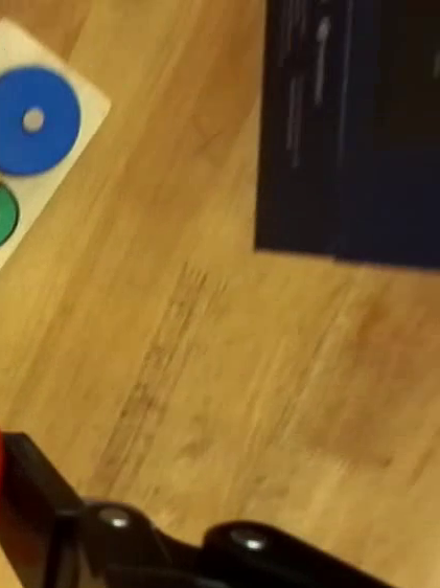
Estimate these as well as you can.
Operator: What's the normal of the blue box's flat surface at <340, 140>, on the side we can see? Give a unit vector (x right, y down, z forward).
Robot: x=-0.84, y=0.06, z=-0.54
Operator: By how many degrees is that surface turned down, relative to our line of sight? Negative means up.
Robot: 0
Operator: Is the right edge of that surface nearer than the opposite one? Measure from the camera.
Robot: Yes.
